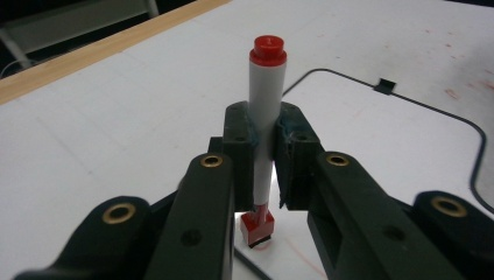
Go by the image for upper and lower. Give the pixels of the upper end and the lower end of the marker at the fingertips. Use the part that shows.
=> 271,35 and 258,247
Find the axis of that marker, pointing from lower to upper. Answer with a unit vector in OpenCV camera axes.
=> x=0.02, y=-0.86, z=-0.50
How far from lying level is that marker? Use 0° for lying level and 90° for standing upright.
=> 73 deg
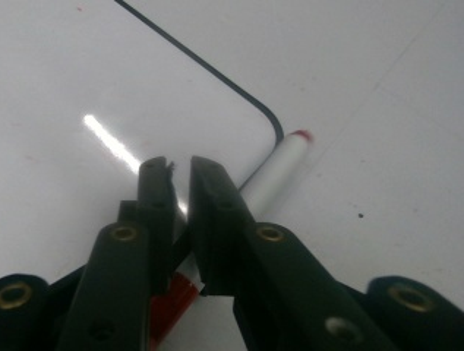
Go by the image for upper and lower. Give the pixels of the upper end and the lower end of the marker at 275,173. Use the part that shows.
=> 307,131 and 245,212
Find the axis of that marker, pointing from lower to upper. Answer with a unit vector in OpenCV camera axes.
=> x=0.52, y=-0.62, z=0.59
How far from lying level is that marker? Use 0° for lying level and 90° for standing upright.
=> 2 deg
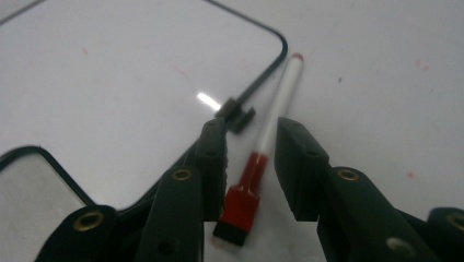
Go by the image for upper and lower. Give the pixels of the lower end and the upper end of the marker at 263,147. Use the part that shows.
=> 227,241 and 298,53
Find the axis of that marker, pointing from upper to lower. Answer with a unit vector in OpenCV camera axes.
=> x=-0.38, y=0.81, z=-0.45
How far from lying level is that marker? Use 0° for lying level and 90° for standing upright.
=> 2 deg
